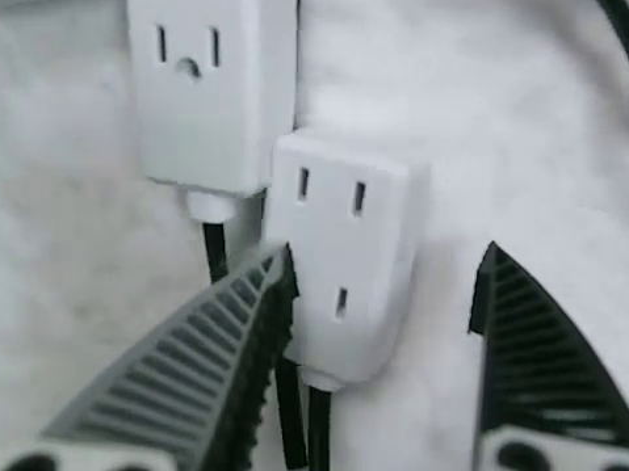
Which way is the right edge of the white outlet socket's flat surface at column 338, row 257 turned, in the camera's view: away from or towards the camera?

Towards the camera

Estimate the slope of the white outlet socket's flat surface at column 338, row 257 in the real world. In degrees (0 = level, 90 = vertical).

8 degrees

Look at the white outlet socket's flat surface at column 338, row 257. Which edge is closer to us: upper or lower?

The upper edge

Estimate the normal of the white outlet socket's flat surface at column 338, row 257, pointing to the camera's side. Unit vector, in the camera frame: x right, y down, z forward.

[-0.37, 0.30, -0.88]

